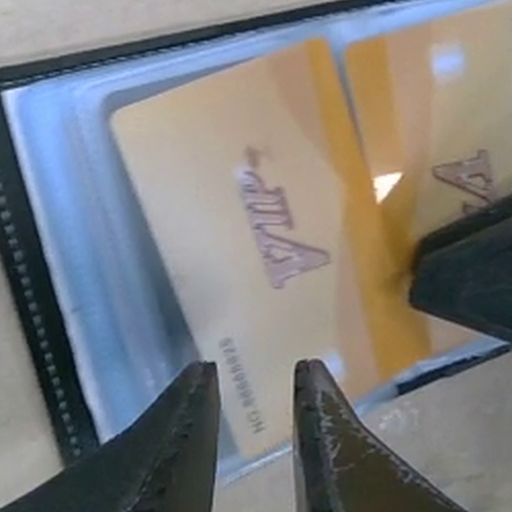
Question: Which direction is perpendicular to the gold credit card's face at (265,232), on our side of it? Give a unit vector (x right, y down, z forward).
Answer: x=0.35, y=0.13, z=-0.93

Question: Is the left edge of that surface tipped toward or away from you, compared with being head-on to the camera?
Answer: toward

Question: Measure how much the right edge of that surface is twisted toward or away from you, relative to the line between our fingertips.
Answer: 23 degrees away

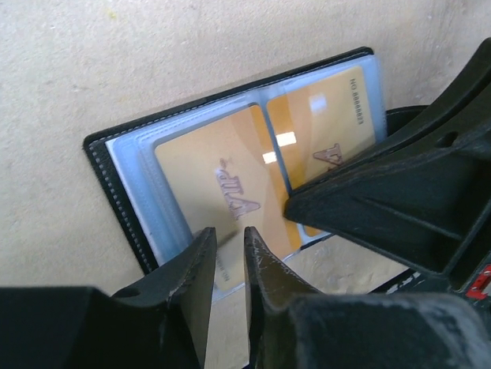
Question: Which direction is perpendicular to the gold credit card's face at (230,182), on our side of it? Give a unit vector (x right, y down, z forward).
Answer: x=0.36, y=0.23, z=-0.91

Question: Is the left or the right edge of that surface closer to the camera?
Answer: left

